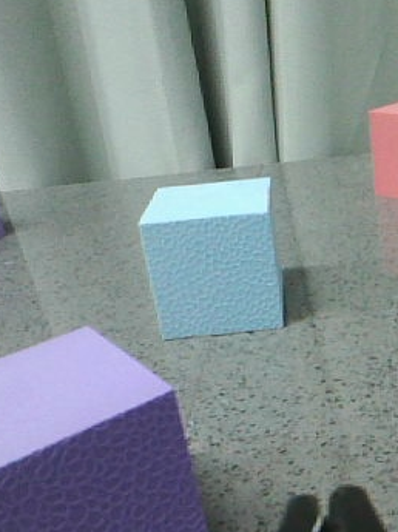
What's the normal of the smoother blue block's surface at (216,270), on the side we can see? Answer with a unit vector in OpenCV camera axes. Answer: [-0.11, 0.37, -0.92]
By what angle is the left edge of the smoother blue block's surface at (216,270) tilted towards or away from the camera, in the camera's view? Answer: 6° away from the camera
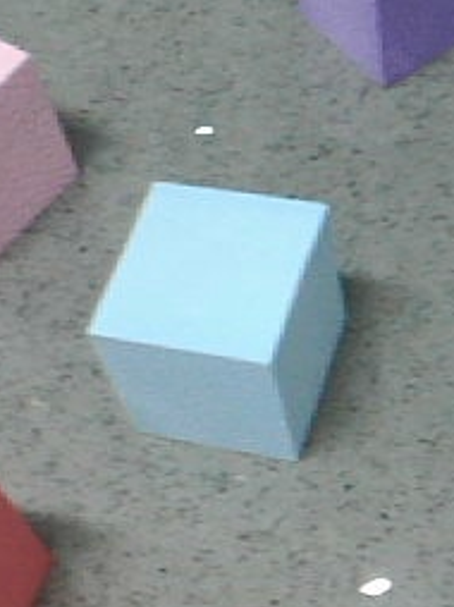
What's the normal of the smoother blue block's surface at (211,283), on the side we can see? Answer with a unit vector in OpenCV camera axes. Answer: [-0.19, -0.59, -0.78]
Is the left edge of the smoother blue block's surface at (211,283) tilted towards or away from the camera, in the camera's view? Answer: away from the camera
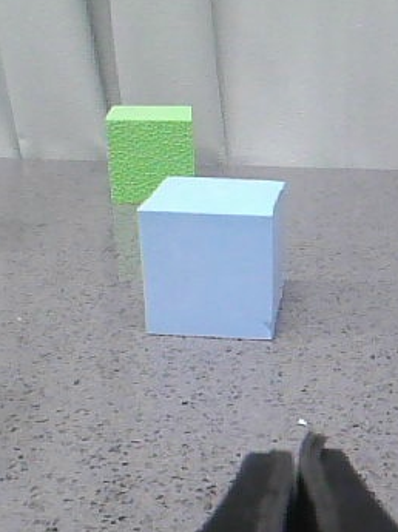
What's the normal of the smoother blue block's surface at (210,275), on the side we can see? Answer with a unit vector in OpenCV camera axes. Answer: [-0.18, 0.36, -0.92]
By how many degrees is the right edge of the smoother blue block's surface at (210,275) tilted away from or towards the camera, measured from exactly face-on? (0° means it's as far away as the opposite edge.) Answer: 11° towards the camera
